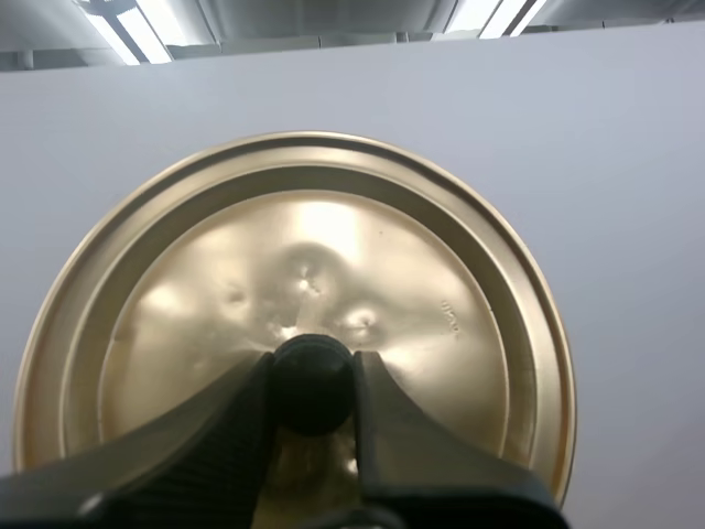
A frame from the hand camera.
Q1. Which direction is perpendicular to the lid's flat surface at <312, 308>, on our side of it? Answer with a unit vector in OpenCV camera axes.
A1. x=0.02, y=-0.21, z=-0.98

